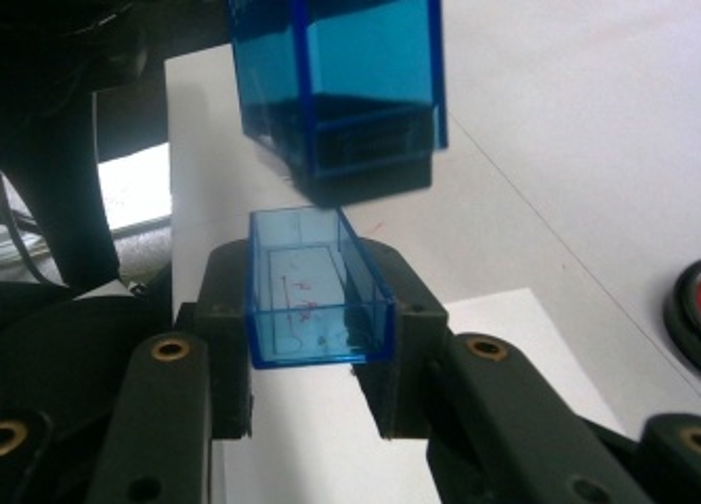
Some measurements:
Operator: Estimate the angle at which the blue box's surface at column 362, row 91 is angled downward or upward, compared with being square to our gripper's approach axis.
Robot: Down by 4 degrees.
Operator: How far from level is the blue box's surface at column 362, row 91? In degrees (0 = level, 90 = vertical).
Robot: 66 degrees.
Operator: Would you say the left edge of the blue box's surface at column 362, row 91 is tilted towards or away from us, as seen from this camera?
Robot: Towards.
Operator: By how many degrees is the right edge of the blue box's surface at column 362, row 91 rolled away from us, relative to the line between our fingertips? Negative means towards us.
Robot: 5
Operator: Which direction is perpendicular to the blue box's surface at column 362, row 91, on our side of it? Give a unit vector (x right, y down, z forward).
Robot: (0.27, 0.38, -0.89)
